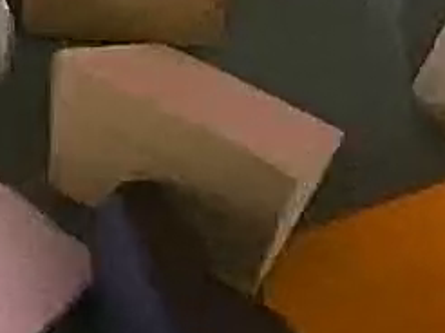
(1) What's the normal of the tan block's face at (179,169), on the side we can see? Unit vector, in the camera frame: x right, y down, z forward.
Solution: [-0.35, 0.59, -0.73]
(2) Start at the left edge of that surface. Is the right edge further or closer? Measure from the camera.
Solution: Closer.
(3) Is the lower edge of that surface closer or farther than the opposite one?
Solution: Farther.
